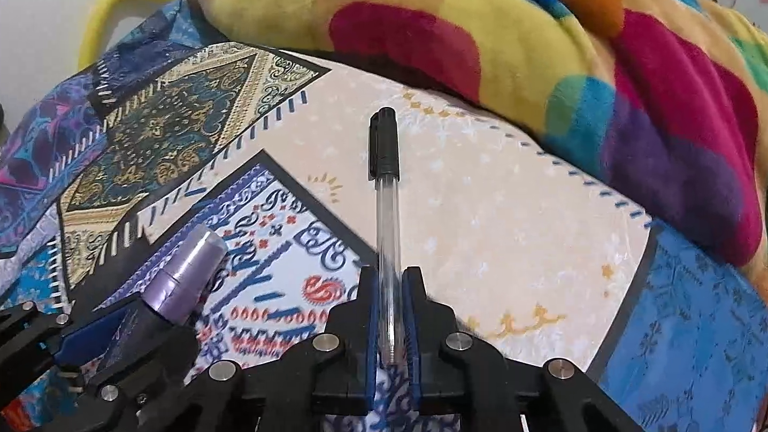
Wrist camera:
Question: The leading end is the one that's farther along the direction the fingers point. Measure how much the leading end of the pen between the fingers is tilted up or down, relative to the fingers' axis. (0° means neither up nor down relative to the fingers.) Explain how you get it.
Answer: Ends: upper (x=381, y=107); lower (x=393, y=364)
Axis, lower to upper (right, down, forward): (-0.03, -0.85, 0.52)
Fingers: (0.00, -0.31, 0.95)
Result: 41° up.

